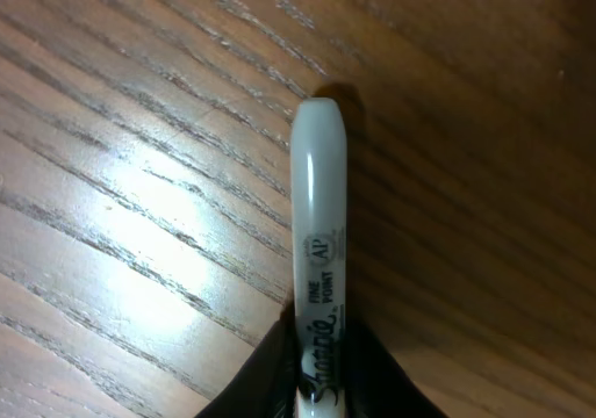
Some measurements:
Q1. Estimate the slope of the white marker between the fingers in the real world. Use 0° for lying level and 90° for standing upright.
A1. 8°

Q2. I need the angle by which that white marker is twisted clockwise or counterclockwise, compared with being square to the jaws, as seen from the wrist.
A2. 0°

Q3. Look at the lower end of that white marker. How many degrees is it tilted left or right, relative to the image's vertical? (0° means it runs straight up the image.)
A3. 0°

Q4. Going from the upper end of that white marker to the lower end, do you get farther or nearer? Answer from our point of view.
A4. Farther

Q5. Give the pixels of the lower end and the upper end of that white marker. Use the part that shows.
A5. (319, 417) and (319, 99)

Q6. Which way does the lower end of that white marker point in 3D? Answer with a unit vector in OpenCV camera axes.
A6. x=0.01, y=0.97, z=0.25

